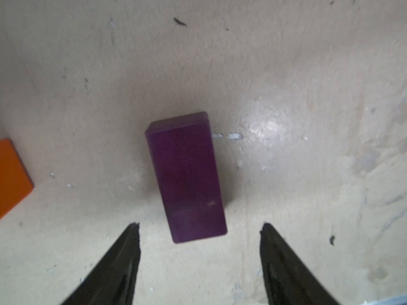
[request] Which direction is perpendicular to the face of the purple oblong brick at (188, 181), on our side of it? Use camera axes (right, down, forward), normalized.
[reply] [0.04, 0.43, -0.90]
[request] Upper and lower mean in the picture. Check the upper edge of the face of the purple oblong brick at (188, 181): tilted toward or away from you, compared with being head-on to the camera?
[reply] Toward me.
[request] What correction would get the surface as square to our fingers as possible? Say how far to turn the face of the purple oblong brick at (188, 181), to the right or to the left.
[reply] Turn it 2° to the left.
